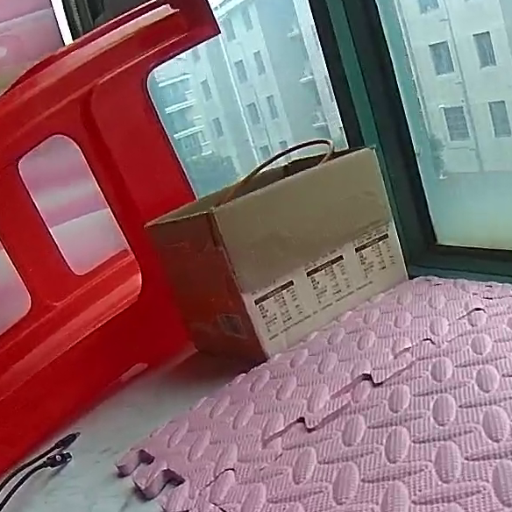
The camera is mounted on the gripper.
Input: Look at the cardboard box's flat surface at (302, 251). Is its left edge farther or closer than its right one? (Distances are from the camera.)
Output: Closer.
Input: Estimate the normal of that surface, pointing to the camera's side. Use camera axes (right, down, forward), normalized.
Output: x=0.49, y=-0.01, z=-0.87
